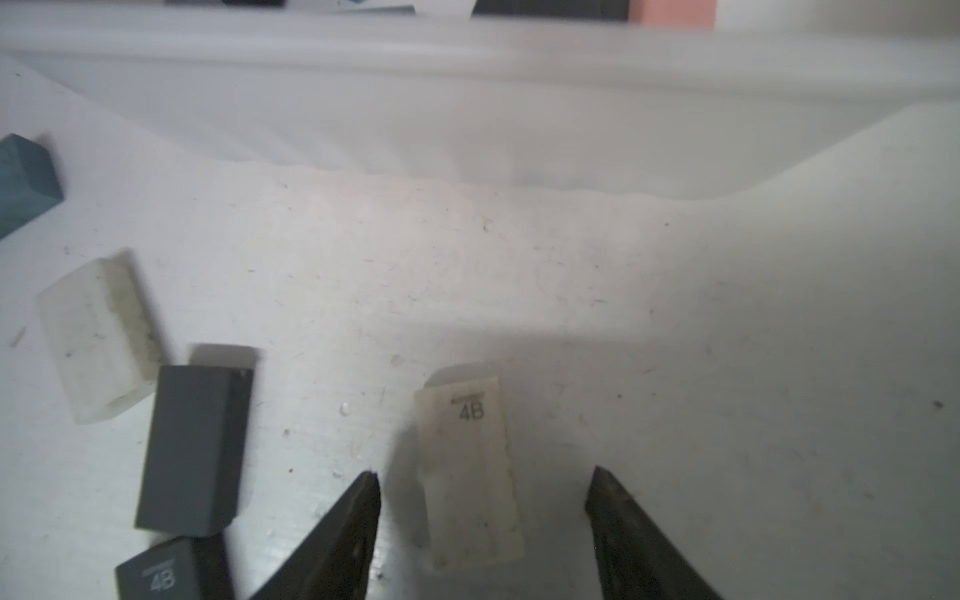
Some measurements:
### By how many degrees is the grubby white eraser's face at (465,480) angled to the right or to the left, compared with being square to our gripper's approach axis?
5 degrees to the left

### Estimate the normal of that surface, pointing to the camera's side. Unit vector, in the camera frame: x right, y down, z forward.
(-0.07, -0.14, -0.99)

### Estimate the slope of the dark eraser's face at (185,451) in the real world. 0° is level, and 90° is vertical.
3 degrees

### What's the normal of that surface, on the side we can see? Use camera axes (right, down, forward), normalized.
(-0.03, -0.14, -0.99)

